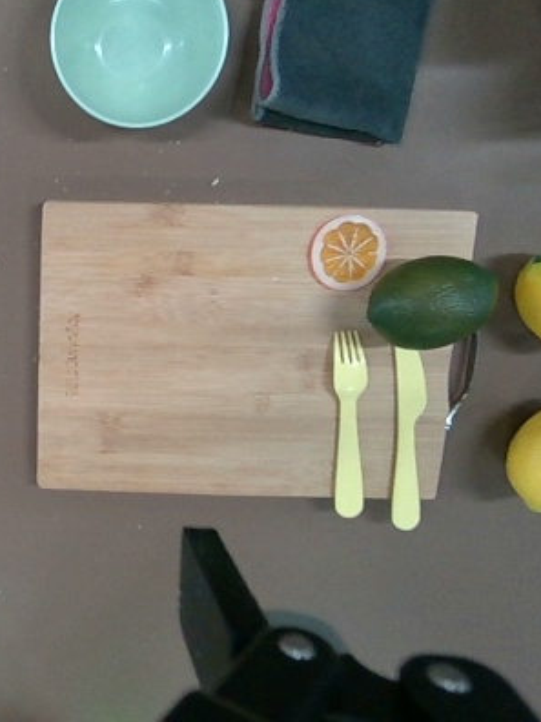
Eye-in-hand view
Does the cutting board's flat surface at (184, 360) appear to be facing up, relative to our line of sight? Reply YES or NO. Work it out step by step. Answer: Normal (right, down, forward): (0.27, 0.30, -0.91)
Result: NO
